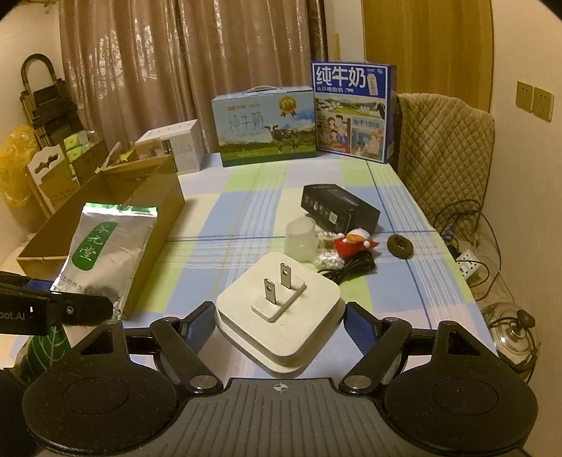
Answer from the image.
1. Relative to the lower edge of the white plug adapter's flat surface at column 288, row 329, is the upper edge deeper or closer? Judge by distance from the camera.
deeper
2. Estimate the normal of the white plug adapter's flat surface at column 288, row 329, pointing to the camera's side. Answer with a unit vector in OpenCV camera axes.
(-0.08, -0.74, -0.67)
